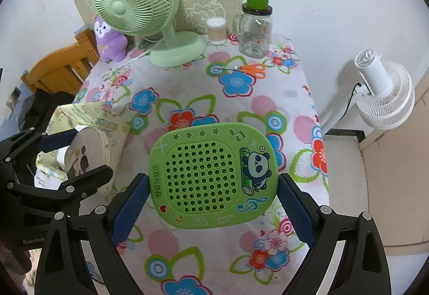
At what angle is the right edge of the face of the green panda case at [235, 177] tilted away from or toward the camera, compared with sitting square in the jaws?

Toward the camera by 2°.

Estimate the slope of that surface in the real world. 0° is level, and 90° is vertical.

14°.

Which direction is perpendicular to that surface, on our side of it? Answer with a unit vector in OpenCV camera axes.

(-0.03, -0.15, -0.99)

